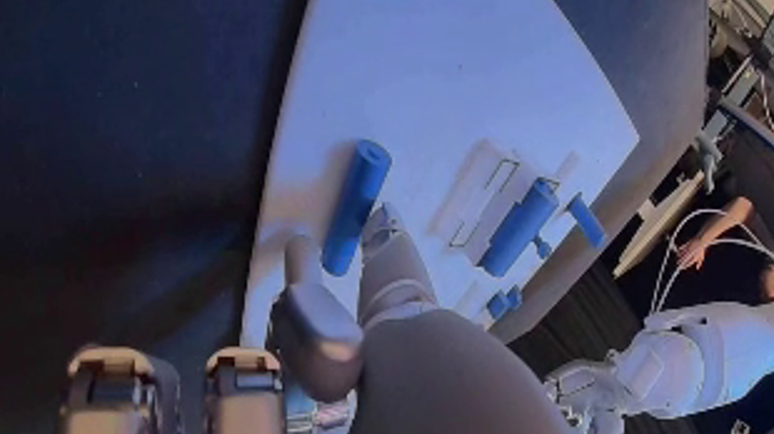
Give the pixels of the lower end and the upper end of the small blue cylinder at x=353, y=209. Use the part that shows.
x=328, y=273 and x=378, y=145
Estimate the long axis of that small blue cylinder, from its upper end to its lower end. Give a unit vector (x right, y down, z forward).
[-0.42, 0.74, 0.53]
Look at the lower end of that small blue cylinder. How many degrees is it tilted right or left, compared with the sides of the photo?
21° left
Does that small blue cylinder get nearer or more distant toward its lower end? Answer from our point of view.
more distant
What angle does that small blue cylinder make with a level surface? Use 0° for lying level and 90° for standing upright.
0°
